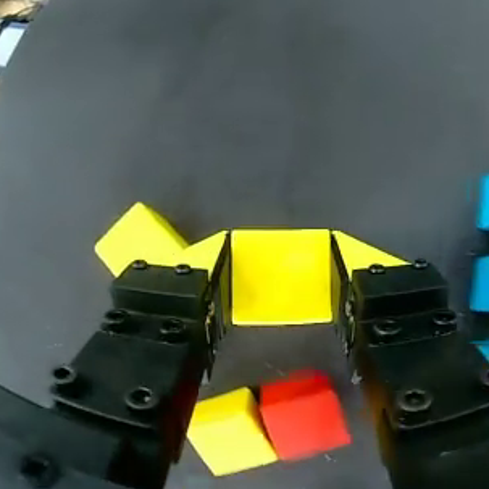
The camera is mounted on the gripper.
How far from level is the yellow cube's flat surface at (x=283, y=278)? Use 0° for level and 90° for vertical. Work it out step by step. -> Normal (right, down, forward): (-0.11, -0.13, -0.98)
Up: (-0.09, -0.08, -0.99)
Result: 4 degrees
